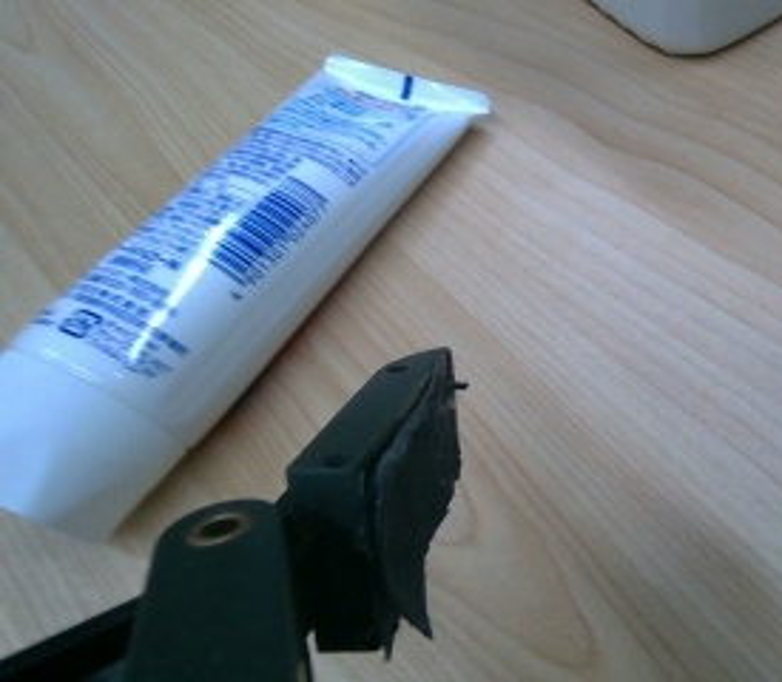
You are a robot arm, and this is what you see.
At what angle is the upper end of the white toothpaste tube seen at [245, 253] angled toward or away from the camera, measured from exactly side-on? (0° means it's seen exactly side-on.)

29 degrees away

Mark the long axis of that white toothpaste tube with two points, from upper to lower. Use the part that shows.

[437, 47] and [5, 508]

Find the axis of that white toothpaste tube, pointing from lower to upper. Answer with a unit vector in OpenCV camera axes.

[0.48, -0.77, 0.42]

